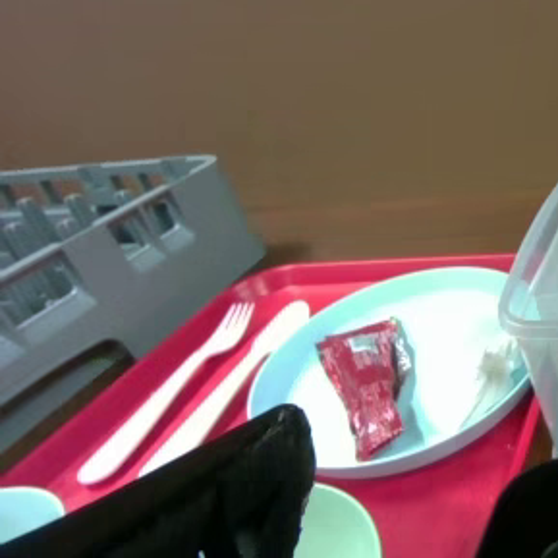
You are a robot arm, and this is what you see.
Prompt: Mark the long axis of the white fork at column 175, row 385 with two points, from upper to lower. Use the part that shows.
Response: column 252, row 304 and column 81, row 483

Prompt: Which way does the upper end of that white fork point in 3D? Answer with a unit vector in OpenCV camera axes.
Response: x=0.45, y=-0.54, z=0.71

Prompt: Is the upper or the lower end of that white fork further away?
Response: the upper end

